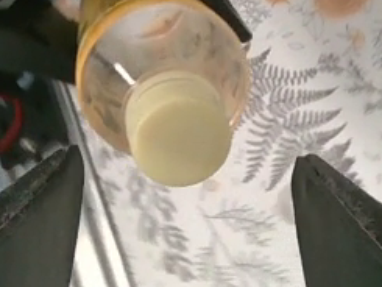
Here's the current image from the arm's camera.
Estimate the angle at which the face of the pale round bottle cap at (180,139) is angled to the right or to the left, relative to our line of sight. Right by 10°
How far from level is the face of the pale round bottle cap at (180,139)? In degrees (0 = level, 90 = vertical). 53°
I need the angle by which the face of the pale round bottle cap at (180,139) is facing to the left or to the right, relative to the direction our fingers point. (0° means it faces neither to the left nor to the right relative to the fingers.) Right by 12°
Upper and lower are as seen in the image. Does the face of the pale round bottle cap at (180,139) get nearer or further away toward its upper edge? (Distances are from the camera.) Nearer
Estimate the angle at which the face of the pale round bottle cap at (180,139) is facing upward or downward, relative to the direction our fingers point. Up by 31°
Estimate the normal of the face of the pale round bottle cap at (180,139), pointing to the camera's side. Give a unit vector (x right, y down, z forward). x=0.17, y=0.41, z=-0.90
